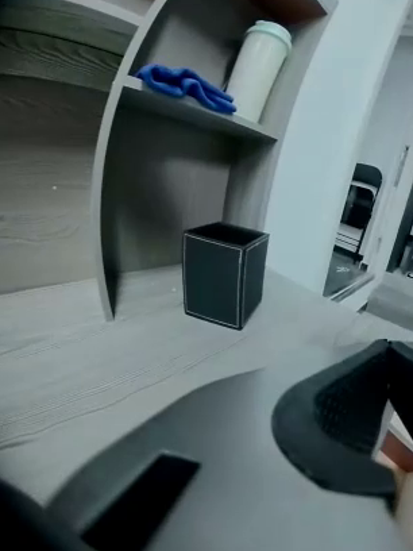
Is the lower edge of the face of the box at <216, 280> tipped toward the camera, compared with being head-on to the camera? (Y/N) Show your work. Normal (right, down, forward): (-0.55, 0.36, -0.75)
Result: N
